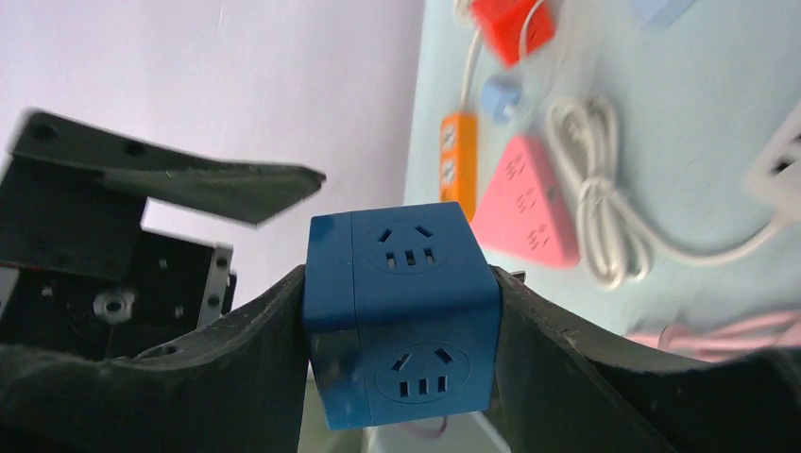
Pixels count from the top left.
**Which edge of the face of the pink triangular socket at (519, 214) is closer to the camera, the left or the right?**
Right

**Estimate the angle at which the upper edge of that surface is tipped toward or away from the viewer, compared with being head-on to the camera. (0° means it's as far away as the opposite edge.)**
5° away

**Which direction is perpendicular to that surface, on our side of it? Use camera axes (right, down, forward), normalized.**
(-0.84, -0.05, -0.54)

